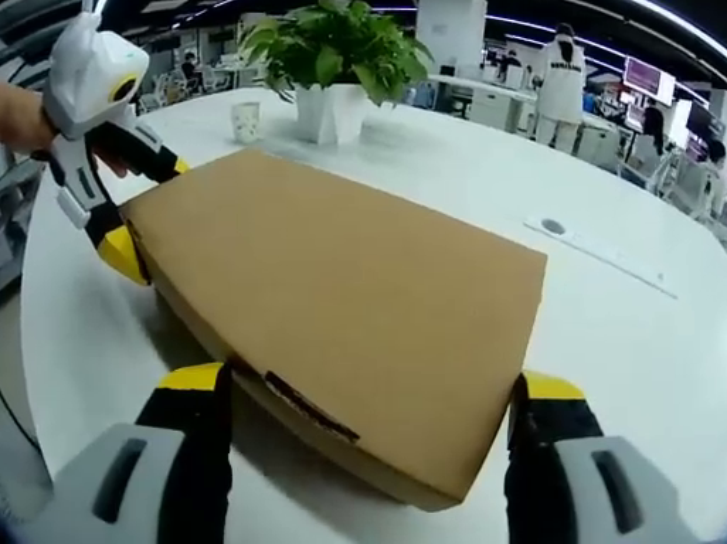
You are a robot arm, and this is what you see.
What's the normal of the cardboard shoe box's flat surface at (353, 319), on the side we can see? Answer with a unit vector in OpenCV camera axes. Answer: (0.06, -0.74, -0.67)
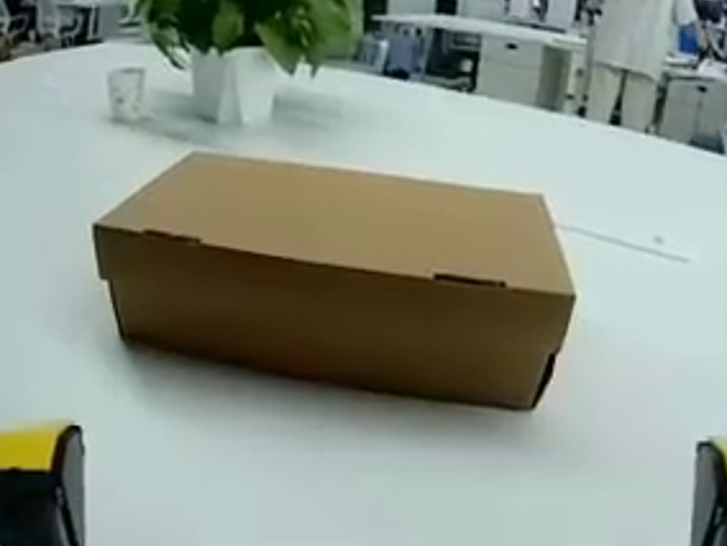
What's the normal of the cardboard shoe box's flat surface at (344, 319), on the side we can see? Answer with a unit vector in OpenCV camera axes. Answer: (-0.17, 0.53, -0.83)
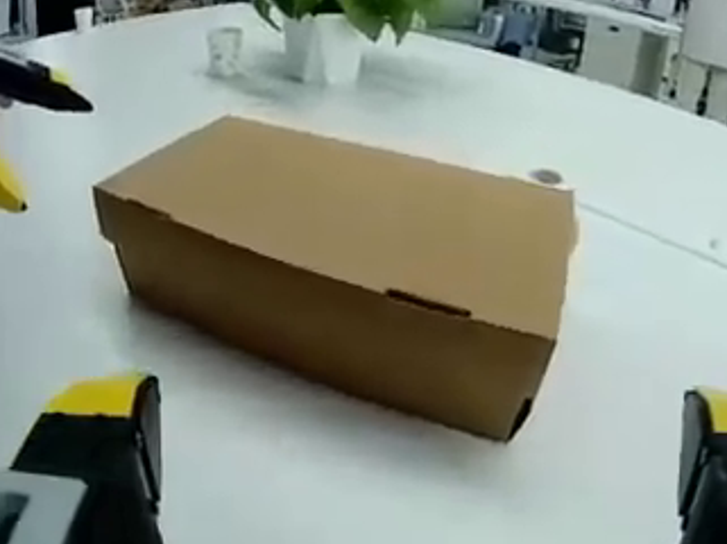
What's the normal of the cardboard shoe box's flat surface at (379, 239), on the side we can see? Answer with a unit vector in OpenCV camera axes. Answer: (0.03, -0.78, -0.62)
